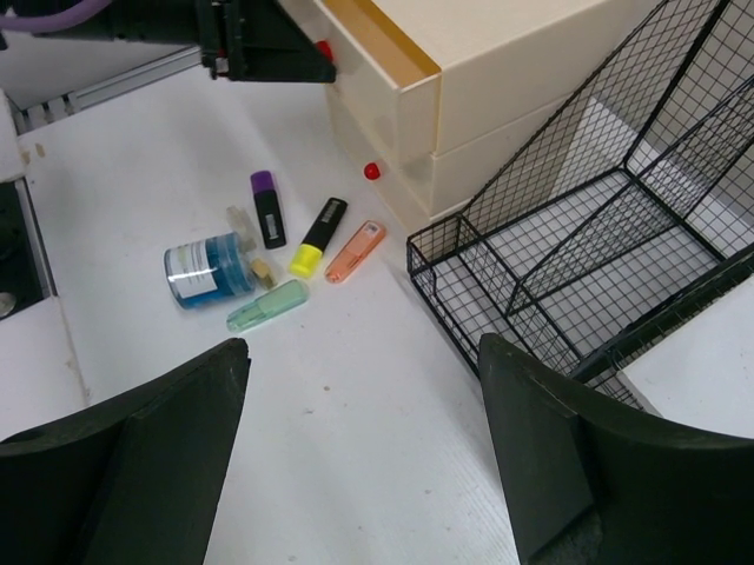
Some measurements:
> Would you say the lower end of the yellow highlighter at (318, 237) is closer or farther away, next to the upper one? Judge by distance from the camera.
closer
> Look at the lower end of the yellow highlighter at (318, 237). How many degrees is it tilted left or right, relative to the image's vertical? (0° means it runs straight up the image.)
30 deg left
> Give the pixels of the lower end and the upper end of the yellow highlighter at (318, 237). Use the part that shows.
(296, 276) and (340, 198)
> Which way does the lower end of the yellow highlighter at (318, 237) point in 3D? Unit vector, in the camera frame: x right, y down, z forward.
[-0.38, 0.81, -0.45]
